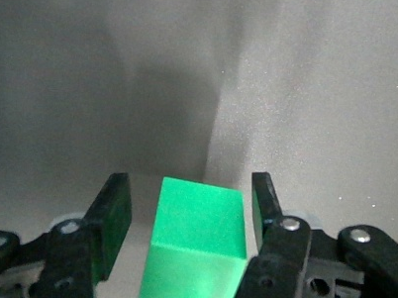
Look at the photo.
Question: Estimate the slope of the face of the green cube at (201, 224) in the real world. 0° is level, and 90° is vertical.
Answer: 85°

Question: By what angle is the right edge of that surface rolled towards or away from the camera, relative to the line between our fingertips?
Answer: Away by 13°

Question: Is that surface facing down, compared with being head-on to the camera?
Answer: Nope

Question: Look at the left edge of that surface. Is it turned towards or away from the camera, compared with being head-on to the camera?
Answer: Towards

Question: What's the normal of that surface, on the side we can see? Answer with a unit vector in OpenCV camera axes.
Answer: [0.18, -0.78, -0.59]

